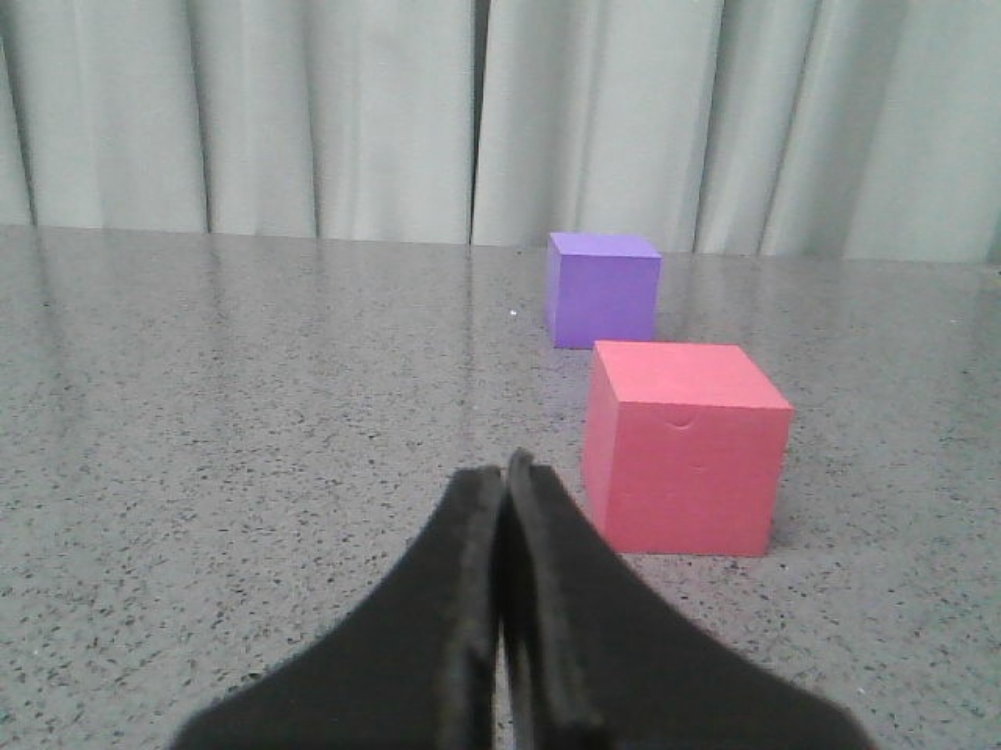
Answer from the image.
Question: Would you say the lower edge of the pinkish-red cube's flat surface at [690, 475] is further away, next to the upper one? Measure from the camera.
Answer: yes

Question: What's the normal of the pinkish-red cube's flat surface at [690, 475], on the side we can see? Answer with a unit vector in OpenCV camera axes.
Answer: (-0.02, 0.40, -0.92)

